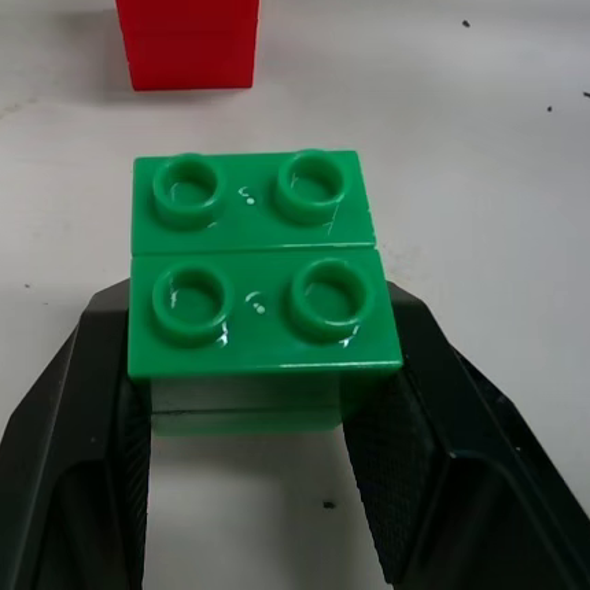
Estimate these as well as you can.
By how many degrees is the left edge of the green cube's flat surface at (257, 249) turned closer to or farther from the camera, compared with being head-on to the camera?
5° closer to the camera

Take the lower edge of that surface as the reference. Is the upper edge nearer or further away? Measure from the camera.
Further away

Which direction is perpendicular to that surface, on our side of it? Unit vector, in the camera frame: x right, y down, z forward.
(0.13, -0.43, -0.89)

